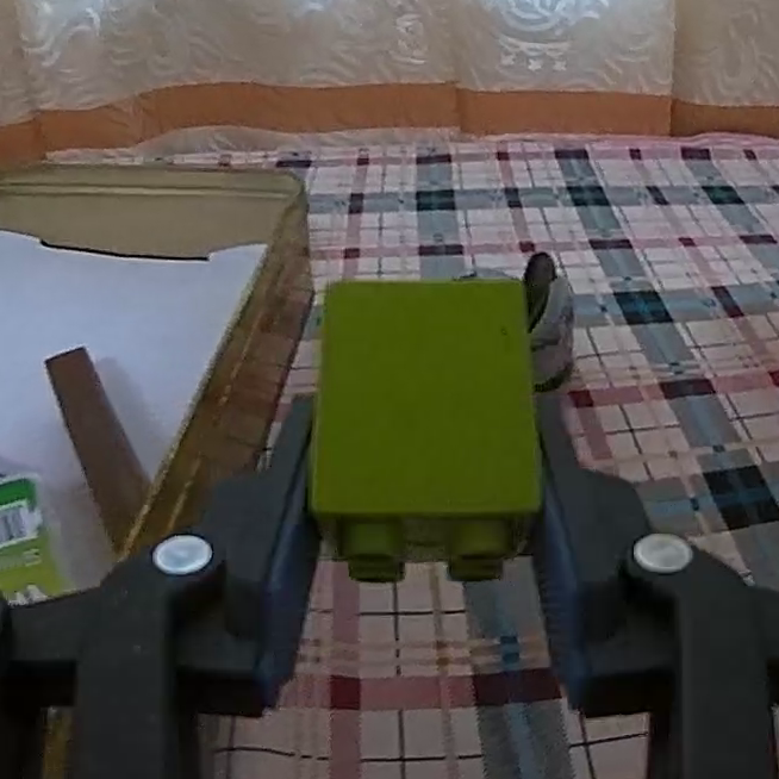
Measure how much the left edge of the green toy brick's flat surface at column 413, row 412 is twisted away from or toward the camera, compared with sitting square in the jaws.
2 degrees away from the camera.

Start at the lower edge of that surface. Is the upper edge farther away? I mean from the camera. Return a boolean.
True

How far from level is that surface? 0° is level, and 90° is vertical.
24 degrees.

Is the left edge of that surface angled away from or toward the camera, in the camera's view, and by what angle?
2 degrees away from the camera.

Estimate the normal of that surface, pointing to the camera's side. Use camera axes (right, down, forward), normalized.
[-0.06, -0.42, -0.91]

